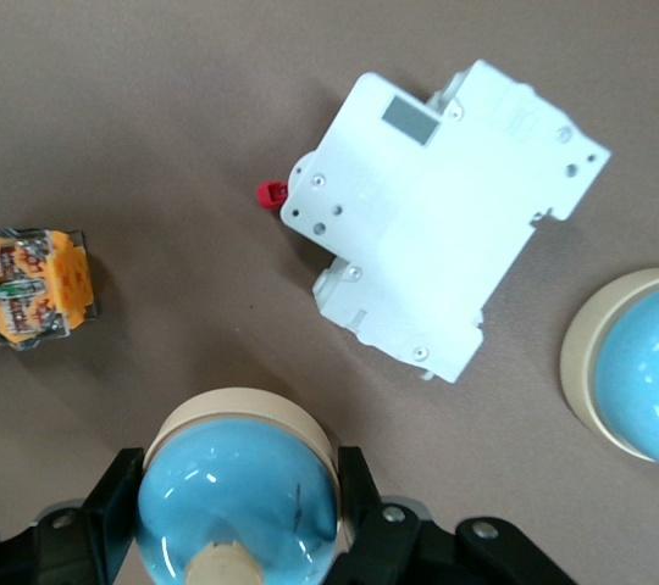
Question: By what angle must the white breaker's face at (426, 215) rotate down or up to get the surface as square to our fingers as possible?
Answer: turn it 2° up

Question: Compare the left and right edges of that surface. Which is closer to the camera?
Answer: the left edge

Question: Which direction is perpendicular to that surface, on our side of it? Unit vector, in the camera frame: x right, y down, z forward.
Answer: x=0.08, y=0.14, z=-0.99

